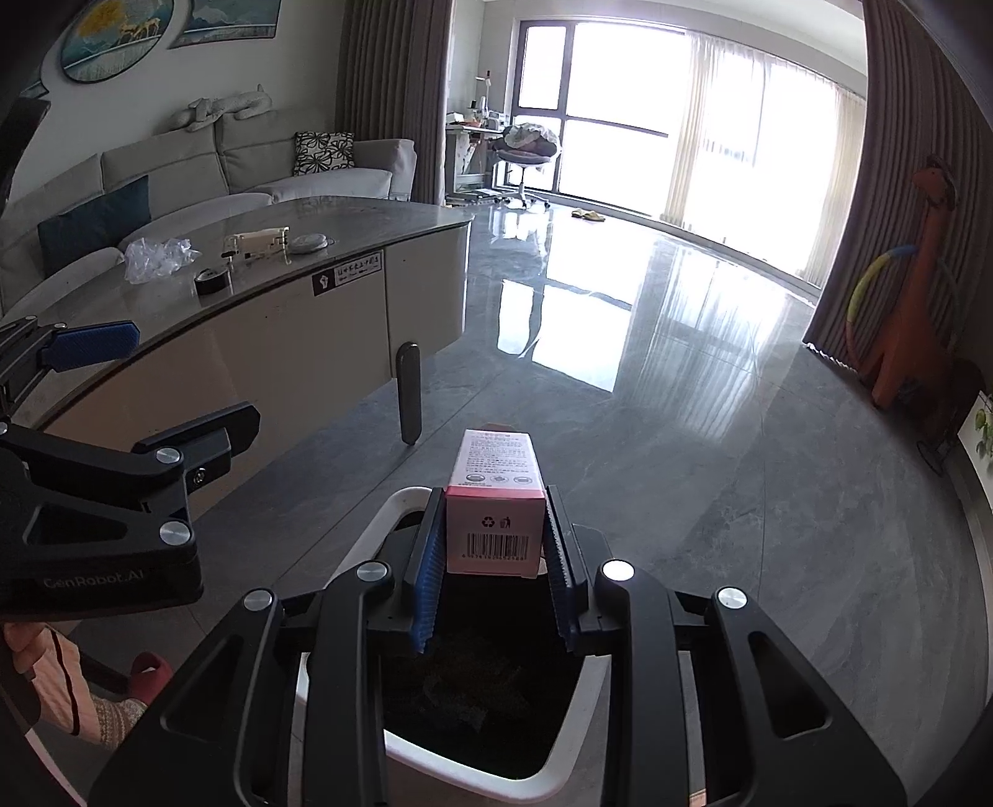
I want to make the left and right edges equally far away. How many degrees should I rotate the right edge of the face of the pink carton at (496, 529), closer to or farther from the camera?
Turn it closer to the camera by 1°
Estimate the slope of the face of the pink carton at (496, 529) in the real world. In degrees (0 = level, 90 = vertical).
66°
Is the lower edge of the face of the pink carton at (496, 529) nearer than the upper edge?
Nope
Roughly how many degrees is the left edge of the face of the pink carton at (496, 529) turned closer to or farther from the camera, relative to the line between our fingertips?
Closer to the camera by 1°
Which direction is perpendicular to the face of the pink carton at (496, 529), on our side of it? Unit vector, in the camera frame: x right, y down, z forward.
(0.02, 0.24, -0.97)
